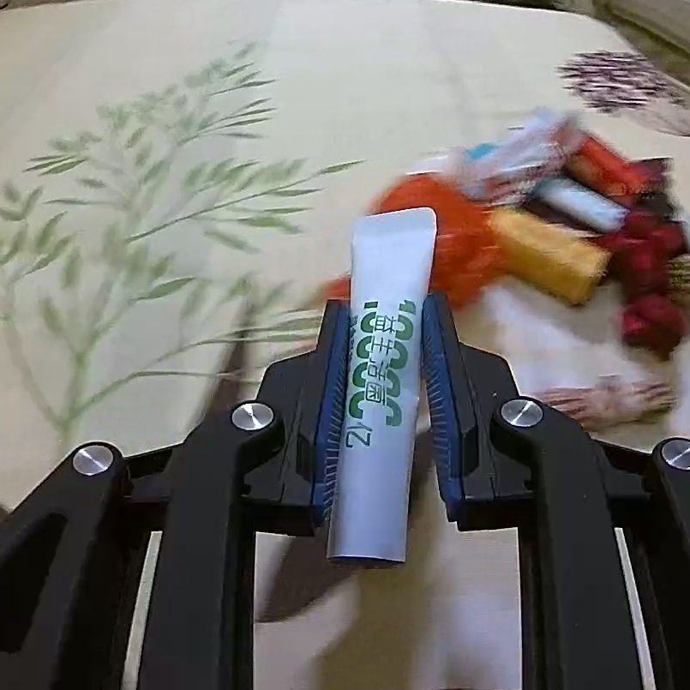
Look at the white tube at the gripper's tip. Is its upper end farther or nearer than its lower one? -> Farther
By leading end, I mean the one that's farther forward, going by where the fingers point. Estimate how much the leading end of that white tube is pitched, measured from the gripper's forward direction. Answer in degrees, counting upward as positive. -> 28
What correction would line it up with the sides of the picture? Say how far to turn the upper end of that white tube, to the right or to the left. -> Turn it 5 deg left
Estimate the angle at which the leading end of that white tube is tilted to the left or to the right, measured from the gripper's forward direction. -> 6 deg right
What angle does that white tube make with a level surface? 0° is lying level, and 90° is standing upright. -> 3 deg
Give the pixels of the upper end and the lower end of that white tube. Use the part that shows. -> [399, 206] and [366, 565]
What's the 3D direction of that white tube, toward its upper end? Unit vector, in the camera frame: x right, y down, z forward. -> x=0.13, y=-0.87, z=0.48
